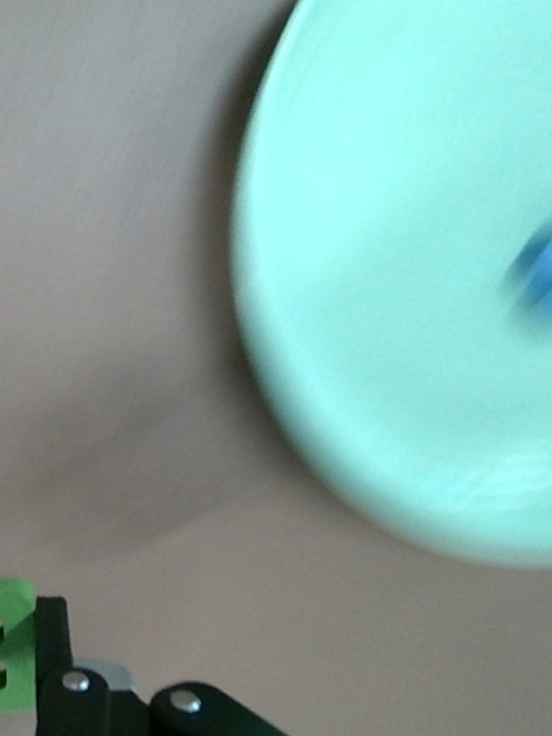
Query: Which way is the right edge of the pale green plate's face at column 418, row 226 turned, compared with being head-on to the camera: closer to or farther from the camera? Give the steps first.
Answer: Normal (right, down, forward): (0.41, 0.11, -0.90)
Result: farther from the camera
